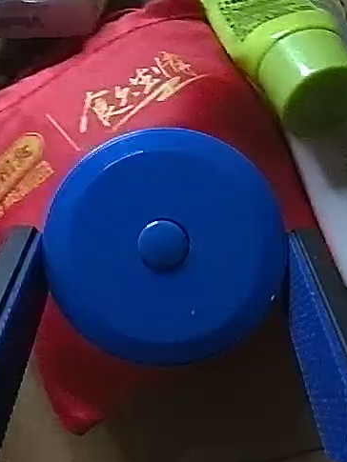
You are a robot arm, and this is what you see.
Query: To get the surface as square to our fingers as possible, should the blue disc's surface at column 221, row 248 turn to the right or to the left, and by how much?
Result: turn it 2° to the right
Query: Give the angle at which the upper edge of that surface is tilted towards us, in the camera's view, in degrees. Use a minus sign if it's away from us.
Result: -5
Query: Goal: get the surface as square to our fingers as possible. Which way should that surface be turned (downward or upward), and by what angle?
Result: turn it 36° downward
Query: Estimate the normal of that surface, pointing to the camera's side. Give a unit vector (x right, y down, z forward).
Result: x=0.00, y=-0.12, z=-0.99
